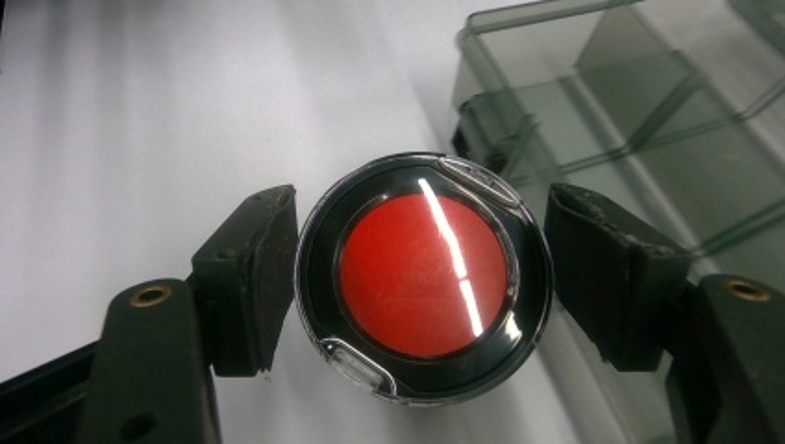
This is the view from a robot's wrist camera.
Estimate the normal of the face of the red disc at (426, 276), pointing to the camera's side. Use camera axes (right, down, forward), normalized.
[-0.02, -0.26, -0.96]
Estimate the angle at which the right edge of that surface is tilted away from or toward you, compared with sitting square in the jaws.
2° toward
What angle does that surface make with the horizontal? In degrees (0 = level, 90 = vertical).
12°
